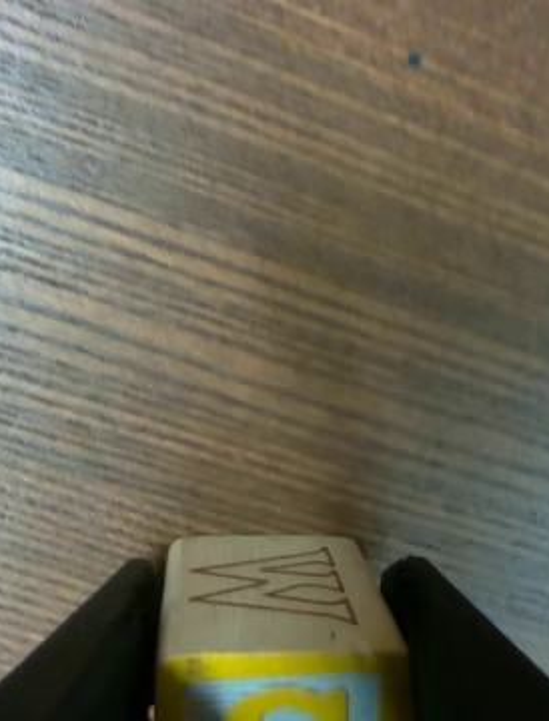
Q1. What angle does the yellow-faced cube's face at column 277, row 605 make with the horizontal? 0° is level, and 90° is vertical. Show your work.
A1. Normal (right, down, forward): x=0.04, y=-0.99, z=-0.15
Up: x=0.09, y=0.16, z=-0.98
Result: 89°

